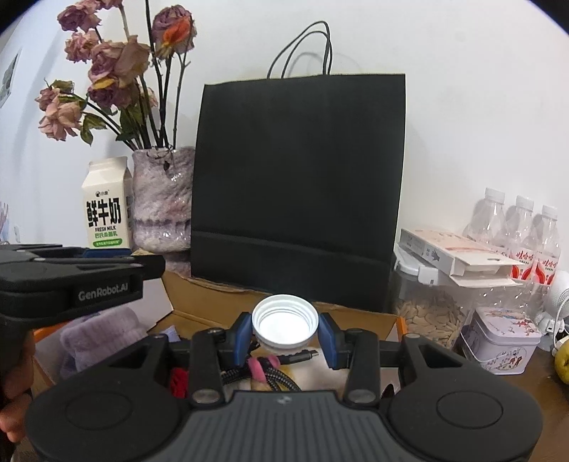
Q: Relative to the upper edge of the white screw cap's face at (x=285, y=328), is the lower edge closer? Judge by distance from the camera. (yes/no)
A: Yes
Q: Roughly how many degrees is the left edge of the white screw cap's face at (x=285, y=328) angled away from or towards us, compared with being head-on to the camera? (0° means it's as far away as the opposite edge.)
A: 5° towards
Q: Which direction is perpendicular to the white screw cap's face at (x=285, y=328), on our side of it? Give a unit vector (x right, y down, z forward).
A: [0.06, -0.85, -0.53]
